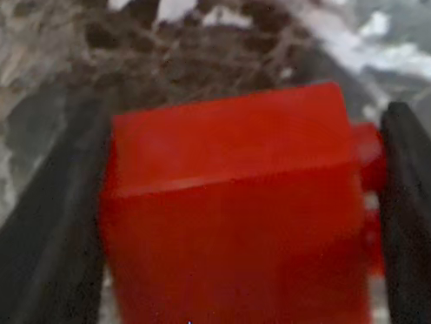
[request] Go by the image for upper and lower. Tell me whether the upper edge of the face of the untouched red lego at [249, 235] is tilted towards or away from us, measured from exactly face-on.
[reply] Towards us
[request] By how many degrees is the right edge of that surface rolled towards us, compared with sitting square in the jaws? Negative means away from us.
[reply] -2
